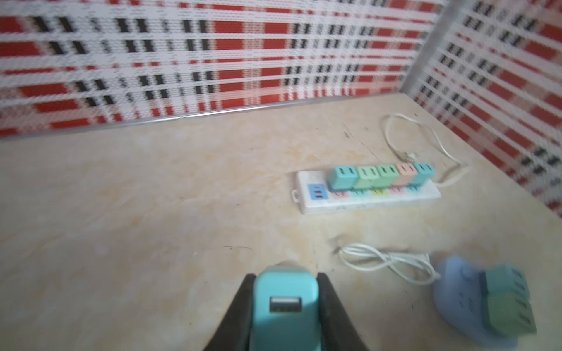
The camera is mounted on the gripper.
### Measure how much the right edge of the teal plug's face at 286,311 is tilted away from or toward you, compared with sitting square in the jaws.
1° away

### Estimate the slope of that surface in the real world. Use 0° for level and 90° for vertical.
24°

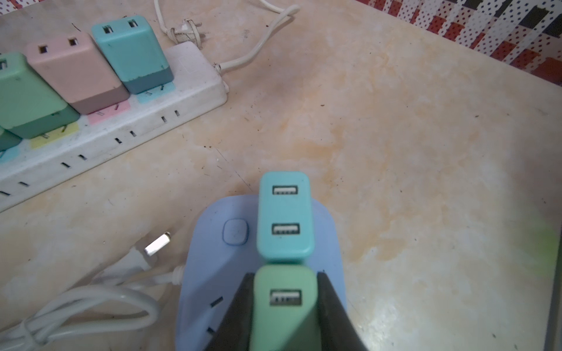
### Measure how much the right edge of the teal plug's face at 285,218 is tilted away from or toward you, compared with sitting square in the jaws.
4° away

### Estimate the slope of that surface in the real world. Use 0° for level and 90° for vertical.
5°

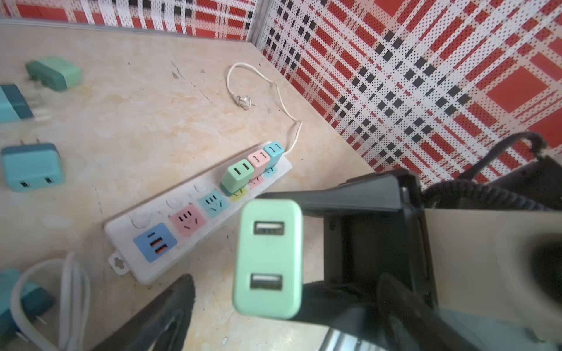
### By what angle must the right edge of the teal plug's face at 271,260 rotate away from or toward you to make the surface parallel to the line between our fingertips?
turn it 9° away from me

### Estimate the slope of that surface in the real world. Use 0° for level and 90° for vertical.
40°

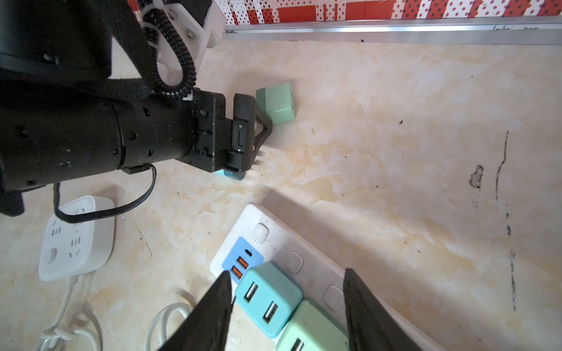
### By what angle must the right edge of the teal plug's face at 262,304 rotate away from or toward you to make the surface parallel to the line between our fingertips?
turn it 17° away from me

